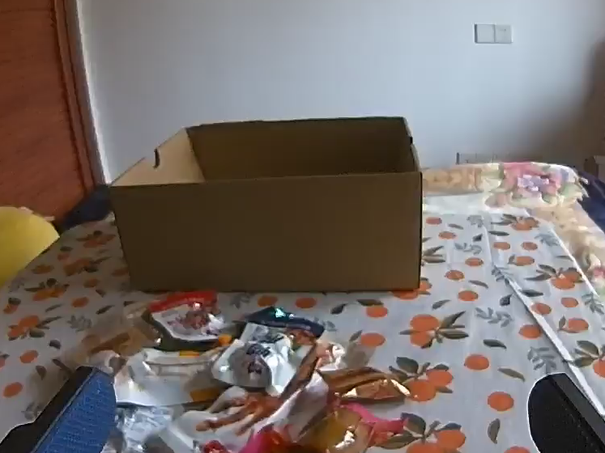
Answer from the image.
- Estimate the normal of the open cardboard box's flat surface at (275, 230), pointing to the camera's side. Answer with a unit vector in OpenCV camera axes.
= (-0.11, 0.45, -0.89)
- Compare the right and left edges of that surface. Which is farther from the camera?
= Left
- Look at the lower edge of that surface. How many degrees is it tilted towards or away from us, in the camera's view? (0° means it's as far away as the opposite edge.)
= 27° away
